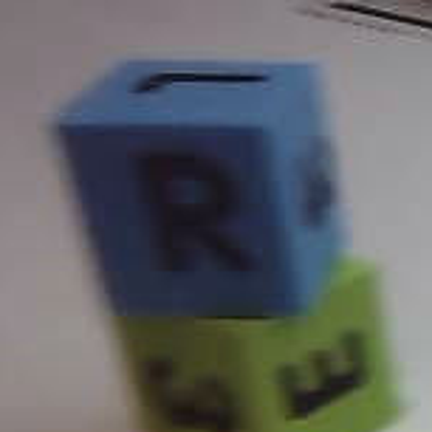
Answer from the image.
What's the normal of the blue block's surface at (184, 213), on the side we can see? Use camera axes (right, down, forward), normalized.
(-0.28, 0.40, -0.87)

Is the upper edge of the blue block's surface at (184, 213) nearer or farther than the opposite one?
nearer

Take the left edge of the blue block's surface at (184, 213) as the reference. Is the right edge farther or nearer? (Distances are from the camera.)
nearer

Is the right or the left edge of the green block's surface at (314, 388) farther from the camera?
the right edge

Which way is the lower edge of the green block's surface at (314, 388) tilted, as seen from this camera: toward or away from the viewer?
away from the viewer

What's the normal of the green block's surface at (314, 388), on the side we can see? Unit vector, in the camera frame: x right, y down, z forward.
(0.68, 0.15, -0.72)

